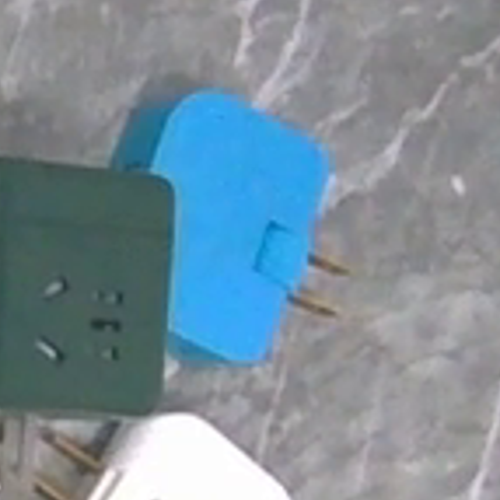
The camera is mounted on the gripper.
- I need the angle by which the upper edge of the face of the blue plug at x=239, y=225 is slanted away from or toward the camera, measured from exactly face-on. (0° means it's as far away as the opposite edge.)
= 6° away
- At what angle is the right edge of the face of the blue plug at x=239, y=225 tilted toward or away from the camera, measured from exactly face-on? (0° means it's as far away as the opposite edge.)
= 46° away
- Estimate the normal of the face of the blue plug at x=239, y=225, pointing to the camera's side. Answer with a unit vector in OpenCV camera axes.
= (0.72, -0.07, -0.69)
